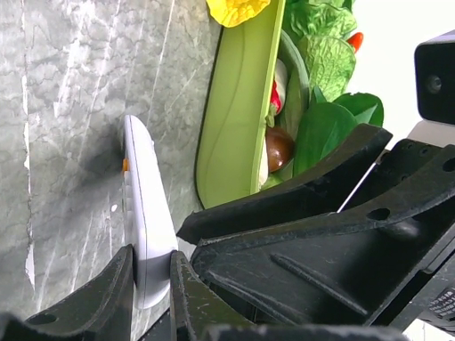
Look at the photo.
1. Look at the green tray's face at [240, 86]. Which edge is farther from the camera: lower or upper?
Upper.
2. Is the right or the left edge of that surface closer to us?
Right.
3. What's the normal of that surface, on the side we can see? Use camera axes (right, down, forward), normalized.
[-0.49, -0.38, -0.78]
